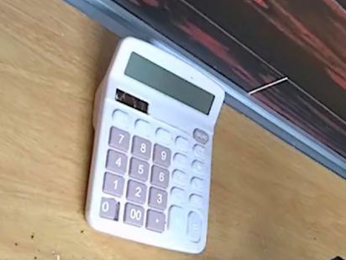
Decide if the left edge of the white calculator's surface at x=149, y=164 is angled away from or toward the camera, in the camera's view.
Toward

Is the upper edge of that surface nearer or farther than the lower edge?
Farther

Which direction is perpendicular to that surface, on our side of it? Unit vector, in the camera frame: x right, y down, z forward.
x=0.67, y=-0.20, z=-0.71

